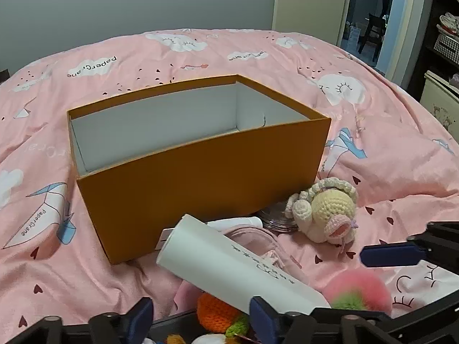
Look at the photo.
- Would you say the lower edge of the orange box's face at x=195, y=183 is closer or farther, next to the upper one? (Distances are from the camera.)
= farther
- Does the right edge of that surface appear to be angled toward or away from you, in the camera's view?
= away
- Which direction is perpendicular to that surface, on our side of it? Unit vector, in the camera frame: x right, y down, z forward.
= x=0.51, y=0.49, z=-0.70
